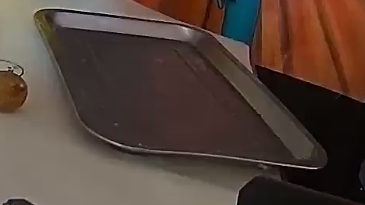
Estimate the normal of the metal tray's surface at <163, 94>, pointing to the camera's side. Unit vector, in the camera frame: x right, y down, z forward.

x=0.28, y=-0.90, z=-0.35

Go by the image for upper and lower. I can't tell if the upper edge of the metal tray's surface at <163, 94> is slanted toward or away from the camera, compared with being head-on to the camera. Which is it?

Away.

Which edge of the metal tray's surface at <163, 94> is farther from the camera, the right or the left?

Right.

